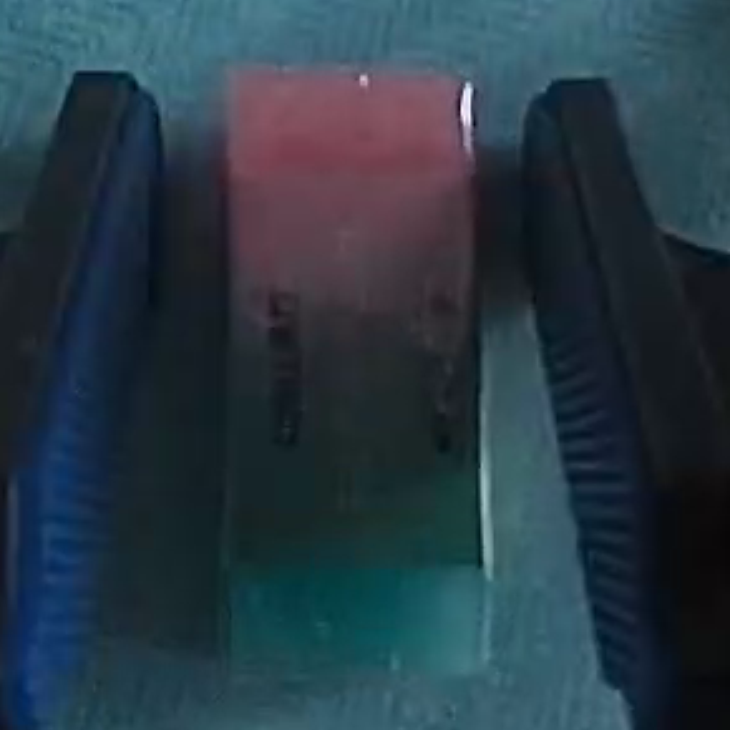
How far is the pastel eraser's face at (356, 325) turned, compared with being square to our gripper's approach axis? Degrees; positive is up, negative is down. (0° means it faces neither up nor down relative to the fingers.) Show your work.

Normal (right, down, forward): [0.02, -0.08, -1.00]
Fingers: [-0.01, -0.63, 0.78]
Result: 43

